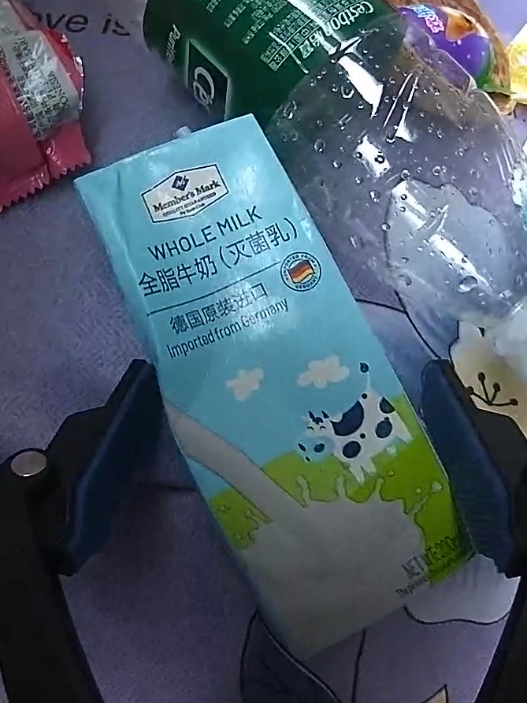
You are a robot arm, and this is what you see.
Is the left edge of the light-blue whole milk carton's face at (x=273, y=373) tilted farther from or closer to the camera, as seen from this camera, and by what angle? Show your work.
Normal (right, down, forward): x=0.09, y=-0.14, z=-0.99
Result: 6° closer
